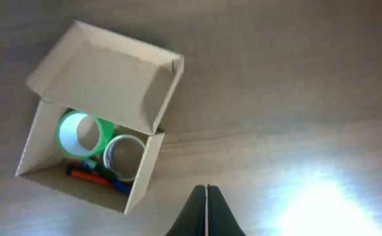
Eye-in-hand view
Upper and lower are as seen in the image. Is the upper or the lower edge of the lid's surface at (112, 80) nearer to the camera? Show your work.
Normal (right, down, forward): [0.09, -0.35, -0.93]
Result: Lower

